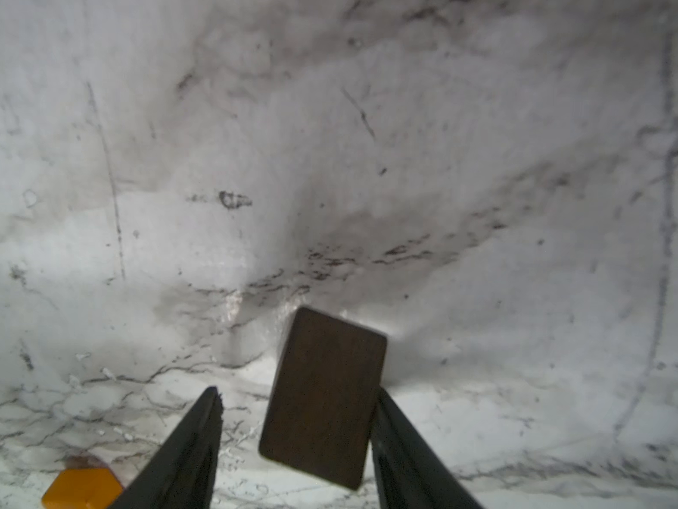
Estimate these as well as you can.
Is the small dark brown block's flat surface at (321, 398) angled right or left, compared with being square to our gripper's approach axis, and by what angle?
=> 1 degree right
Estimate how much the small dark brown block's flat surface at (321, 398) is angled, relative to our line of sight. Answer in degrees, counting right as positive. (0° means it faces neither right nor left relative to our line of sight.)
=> 6
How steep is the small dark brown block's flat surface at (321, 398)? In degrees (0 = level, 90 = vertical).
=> 34 degrees
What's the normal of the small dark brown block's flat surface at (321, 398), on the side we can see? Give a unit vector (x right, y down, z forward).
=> [0.16, -0.10, -0.98]
